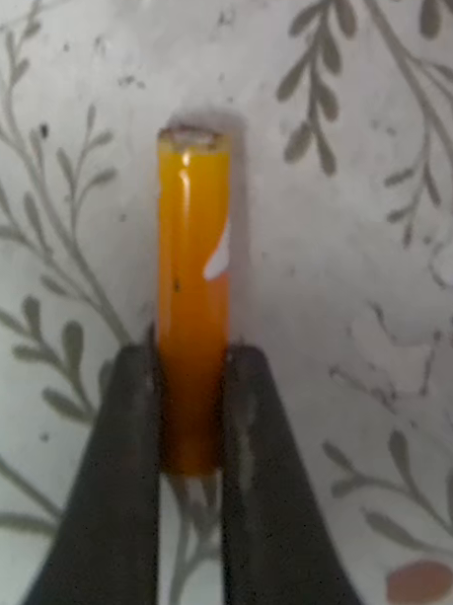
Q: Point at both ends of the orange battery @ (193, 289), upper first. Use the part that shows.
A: (197, 126) and (188, 481)
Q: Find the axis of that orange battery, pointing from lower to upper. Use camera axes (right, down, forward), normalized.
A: x=0.04, y=-0.88, z=-0.48
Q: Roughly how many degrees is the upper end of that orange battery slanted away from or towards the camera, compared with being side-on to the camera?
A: 29° towards the camera.
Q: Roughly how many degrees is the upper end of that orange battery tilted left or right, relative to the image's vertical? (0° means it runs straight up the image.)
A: 1° right.
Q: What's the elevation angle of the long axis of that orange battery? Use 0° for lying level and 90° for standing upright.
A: 3°.
